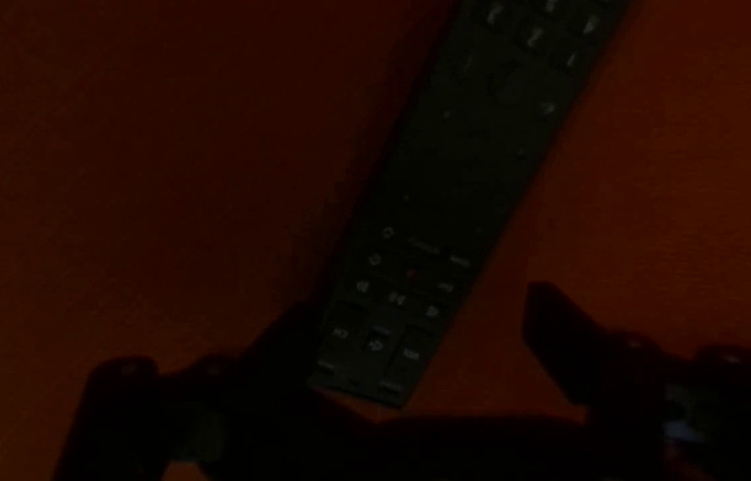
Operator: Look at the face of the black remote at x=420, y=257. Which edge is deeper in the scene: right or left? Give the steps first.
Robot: Normal (right, down, forward): x=0.23, y=0.26, z=-0.94
Result: Right.
